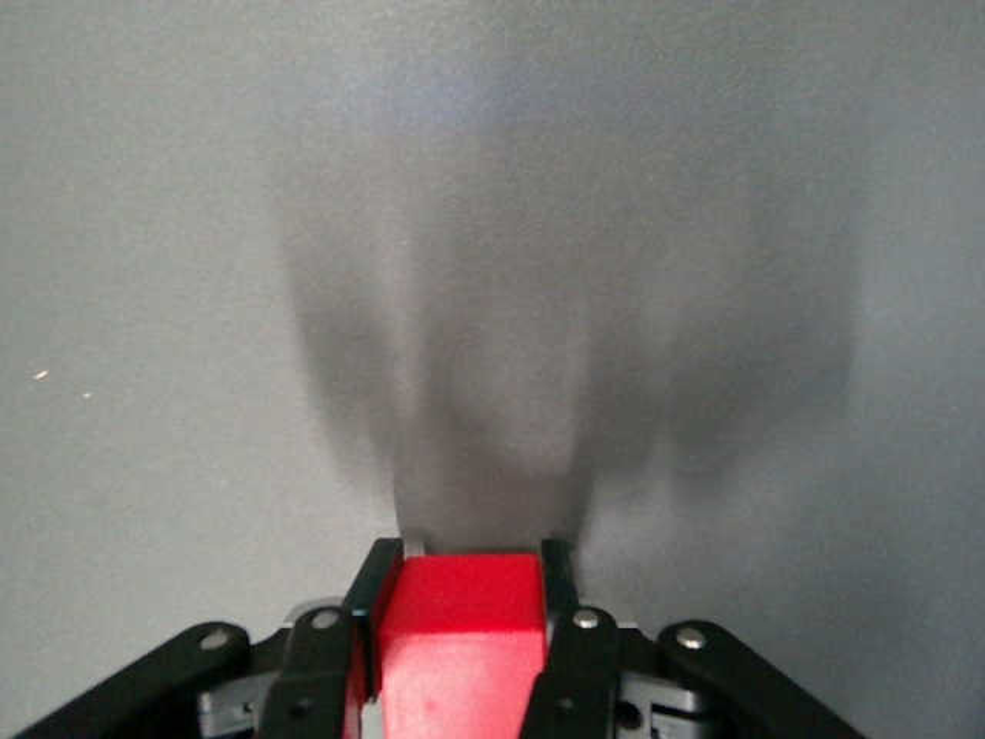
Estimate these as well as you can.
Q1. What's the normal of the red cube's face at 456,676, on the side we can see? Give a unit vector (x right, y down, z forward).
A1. [-0.02, 0.09, -1.00]

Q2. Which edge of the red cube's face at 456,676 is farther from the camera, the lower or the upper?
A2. Lower.

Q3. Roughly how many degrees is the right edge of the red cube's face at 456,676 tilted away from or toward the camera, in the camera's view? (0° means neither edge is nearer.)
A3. Toward by 5°.

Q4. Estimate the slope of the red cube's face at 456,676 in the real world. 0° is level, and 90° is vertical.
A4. 9°.

